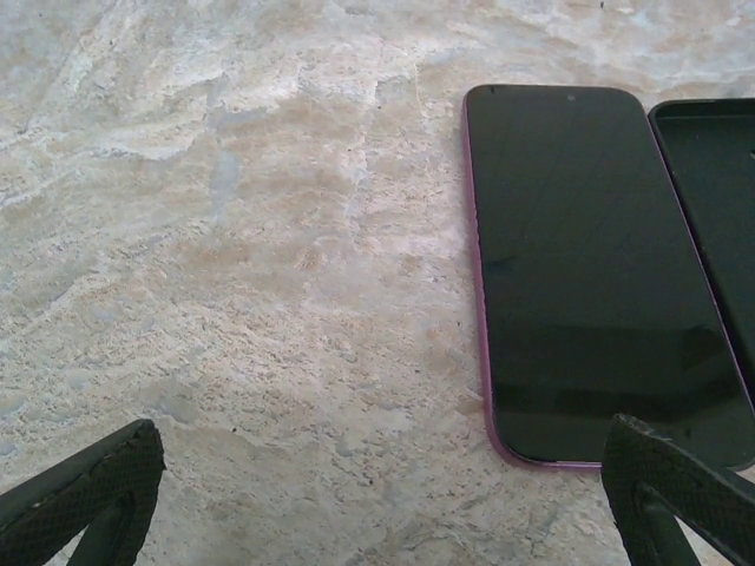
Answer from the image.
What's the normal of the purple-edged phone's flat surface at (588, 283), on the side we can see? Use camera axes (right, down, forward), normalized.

x=0.00, y=-0.50, z=-0.87

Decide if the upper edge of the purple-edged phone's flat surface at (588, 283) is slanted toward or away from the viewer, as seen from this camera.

away

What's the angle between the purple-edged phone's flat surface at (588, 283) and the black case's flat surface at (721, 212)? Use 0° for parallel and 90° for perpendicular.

2 degrees

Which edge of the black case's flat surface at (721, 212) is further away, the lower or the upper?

upper

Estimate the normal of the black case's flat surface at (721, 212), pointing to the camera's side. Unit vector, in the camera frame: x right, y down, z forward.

x=-0.04, y=-0.51, z=-0.86

